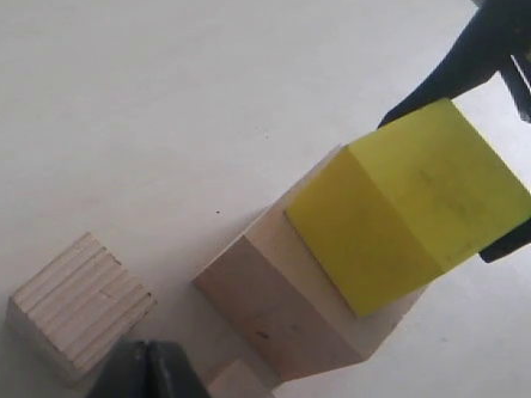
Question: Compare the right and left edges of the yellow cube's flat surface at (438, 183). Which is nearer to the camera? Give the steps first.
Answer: Normal (right, down, forward): x=0.39, y=-0.42, z=-0.82
Result: left

